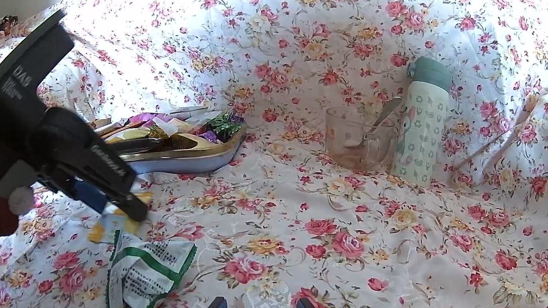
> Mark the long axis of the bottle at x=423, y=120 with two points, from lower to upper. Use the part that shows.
x=409, y=181 and x=431, y=59
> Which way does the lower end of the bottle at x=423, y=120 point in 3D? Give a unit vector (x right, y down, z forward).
[-0.16, 0.98, 0.10]
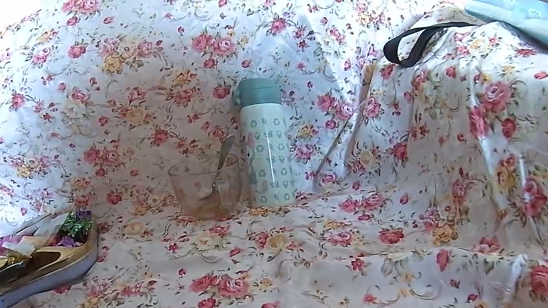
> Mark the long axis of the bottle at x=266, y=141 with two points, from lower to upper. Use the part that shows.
x=274, y=206 and x=256, y=77
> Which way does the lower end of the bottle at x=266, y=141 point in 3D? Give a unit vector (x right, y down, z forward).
[0.11, 0.99, -0.06]
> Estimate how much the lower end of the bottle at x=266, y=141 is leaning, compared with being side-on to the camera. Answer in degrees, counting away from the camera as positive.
-6
